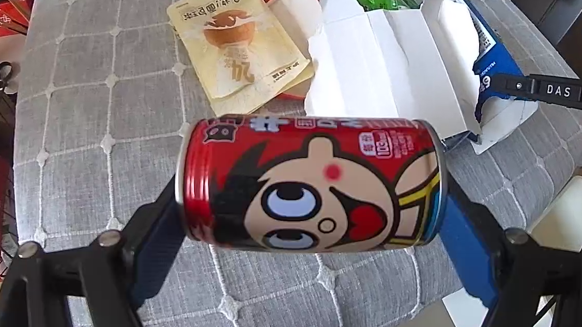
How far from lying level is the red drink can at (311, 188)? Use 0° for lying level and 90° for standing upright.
7°
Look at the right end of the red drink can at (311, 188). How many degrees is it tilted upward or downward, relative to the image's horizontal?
1° down
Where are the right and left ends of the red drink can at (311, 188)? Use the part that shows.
(447, 182) and (175, 180)
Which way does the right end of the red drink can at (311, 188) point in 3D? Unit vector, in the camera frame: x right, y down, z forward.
x=1.00, y=0.02, z=0.02
